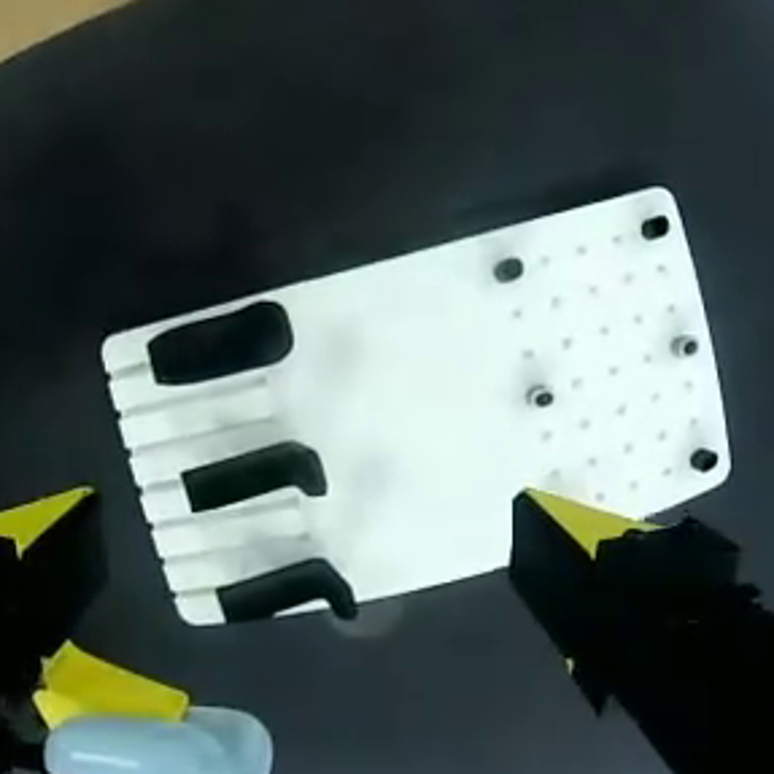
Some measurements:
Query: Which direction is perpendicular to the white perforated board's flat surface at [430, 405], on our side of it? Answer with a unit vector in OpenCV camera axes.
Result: x=0.00, y=0.10, z=-1.00
